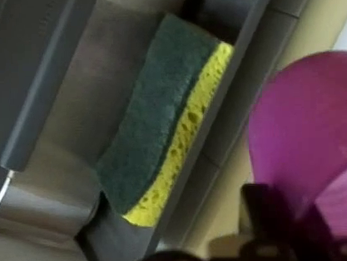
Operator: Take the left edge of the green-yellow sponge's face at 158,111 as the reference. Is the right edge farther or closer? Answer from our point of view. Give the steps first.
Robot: Normal (right, down, forward): (-0.80, -0.32, -0.51)
Result: Closer.
